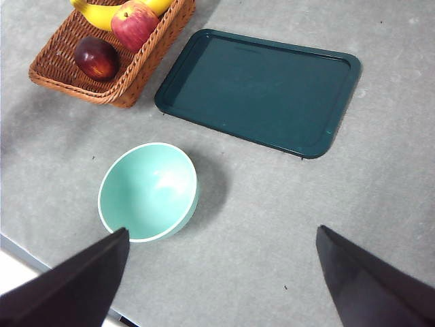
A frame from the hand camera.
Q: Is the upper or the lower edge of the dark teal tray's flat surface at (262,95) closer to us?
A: the lower edge
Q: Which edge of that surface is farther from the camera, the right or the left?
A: the left edge
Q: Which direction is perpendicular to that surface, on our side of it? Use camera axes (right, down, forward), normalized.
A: x=-0.25, y=-0.42, z=-0.87
